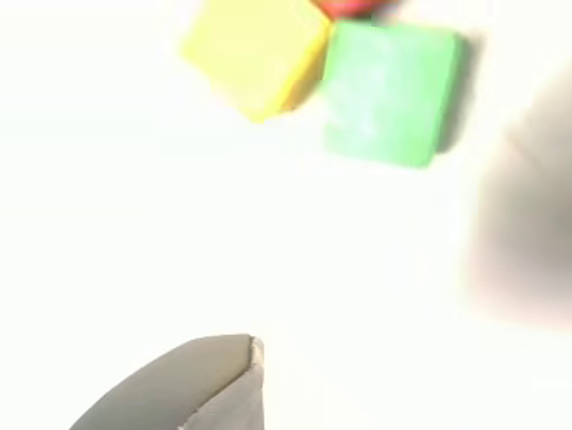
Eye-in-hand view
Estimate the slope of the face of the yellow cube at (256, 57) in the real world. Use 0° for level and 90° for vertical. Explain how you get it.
Normal (right, down, forward): x=-0.25, y=0.10, z=-0.96
Up: x=-0.26, y=0.22, z=-0.94
Result: 7°
